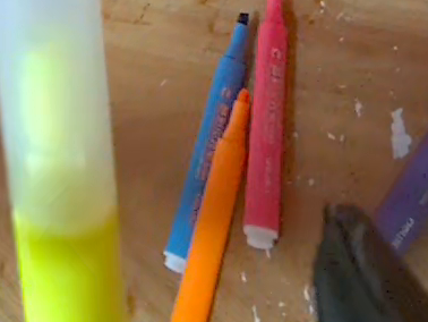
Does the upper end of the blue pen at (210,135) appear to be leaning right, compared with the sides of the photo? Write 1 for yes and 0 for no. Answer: 1
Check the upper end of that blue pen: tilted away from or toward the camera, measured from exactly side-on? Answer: Away
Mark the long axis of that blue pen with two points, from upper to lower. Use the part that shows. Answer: (248,14) and (169,268)
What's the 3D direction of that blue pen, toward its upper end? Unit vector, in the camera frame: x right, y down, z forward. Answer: x=0.35, y=-0.93, z=0.13
